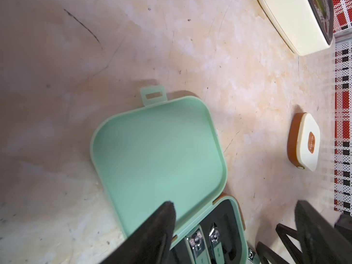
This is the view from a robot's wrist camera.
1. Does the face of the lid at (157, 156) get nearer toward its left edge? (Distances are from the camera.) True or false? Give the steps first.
Normal (right, down, forward): (0.45, 0.01, -0.89)
Result: true
